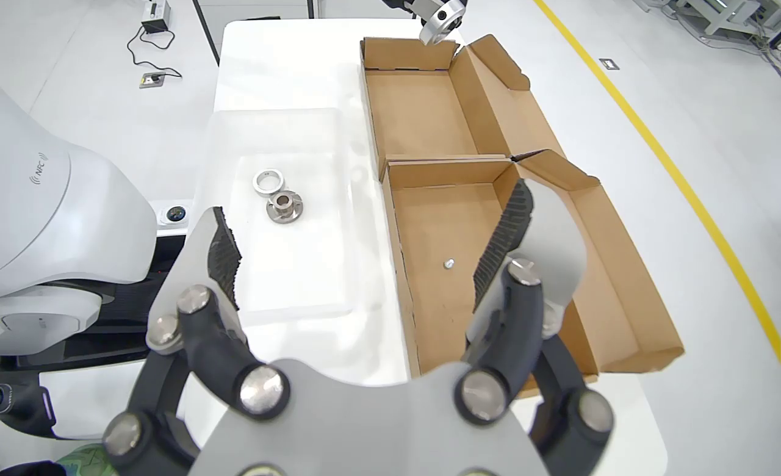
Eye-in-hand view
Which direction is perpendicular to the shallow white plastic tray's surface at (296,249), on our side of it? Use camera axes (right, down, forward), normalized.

(0.15, -0.37, -0.92)

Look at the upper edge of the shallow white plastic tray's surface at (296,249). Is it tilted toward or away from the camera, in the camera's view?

away

